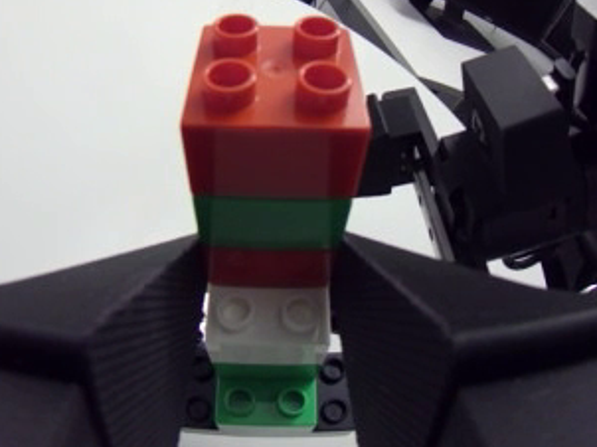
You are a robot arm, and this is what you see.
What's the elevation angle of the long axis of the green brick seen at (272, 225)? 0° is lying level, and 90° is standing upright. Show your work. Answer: Ends: right (350, 225); left (193, 222)
Axis, left to right (right, down, forward): x=1.00, y=0.01, z=0.06
Up: x=0.45, y=-0.57, z=-0.69
Result: 23 degrees
